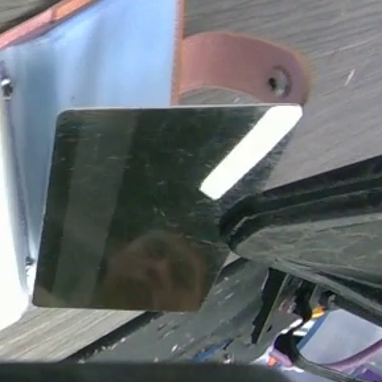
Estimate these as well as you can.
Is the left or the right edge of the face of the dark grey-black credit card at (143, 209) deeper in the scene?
right
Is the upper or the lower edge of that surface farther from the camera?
lower
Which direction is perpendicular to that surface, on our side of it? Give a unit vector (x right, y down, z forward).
x=0.26, y=0.55, z=-0.79
